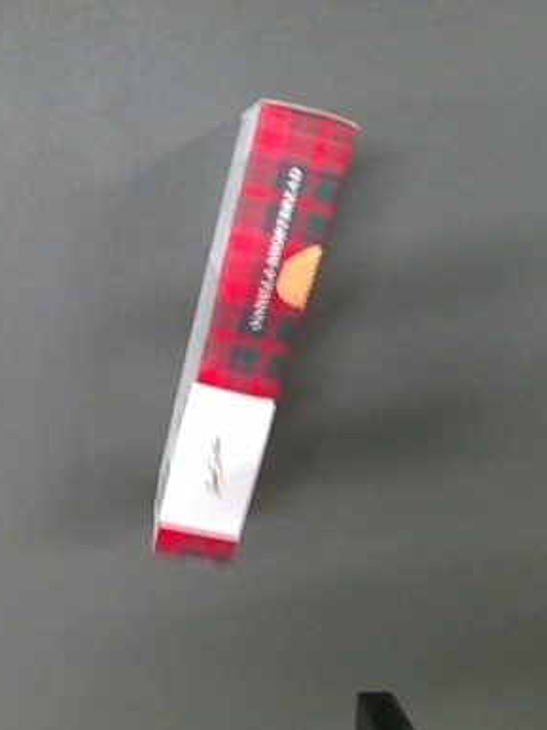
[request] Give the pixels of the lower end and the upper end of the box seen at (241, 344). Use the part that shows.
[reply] (183, 559) and (306, 107)
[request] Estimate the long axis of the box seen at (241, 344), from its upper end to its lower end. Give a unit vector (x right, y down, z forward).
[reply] x=-0.27, y=0.93, z=0.26
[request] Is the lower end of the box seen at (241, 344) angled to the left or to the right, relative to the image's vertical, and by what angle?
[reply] Left by 15°
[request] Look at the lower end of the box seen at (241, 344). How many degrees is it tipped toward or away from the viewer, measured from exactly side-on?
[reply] Away by 16°
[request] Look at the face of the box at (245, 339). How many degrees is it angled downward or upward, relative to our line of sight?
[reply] Down by 16°
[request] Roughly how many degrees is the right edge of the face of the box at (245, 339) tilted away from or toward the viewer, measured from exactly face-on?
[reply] Away by 5°
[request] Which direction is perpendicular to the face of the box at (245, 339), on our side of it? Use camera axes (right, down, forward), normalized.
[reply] x=0.12, y=0.31, z=-0.94
